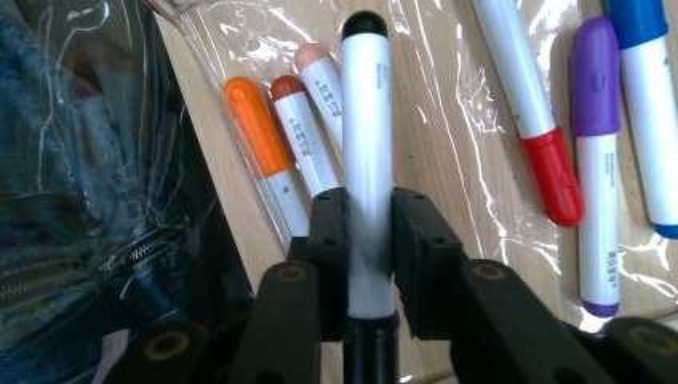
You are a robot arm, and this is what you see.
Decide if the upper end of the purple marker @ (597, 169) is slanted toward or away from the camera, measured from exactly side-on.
Toward the camera.
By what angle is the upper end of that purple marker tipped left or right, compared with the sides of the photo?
1° left.
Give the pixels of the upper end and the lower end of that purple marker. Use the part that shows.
(593, 18) and (601, 316)
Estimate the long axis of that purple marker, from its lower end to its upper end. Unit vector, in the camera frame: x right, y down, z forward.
x=-0.18, y=-0.96, z=-0.21
